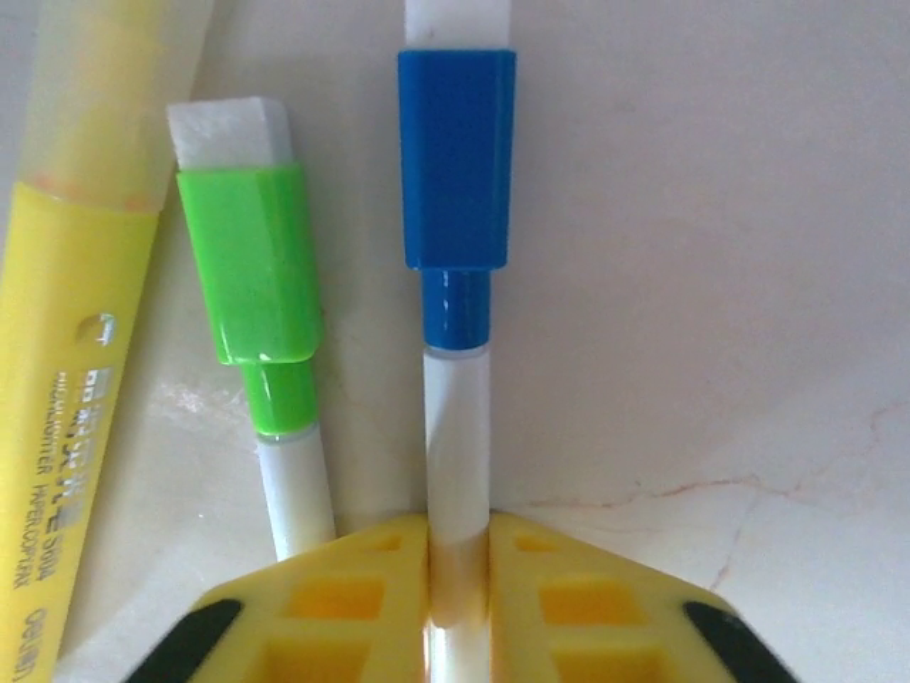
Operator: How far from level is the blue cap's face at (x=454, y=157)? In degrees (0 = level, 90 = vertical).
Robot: 1 degree.
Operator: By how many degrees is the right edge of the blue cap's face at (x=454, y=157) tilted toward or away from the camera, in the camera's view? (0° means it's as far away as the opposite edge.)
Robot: 0 degrees.
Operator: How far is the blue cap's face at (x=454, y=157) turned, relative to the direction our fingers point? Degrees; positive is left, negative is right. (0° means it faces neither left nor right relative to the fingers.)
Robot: 0
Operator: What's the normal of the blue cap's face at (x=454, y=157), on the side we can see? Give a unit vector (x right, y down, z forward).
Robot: (-0.01, 0.35, -0.94)
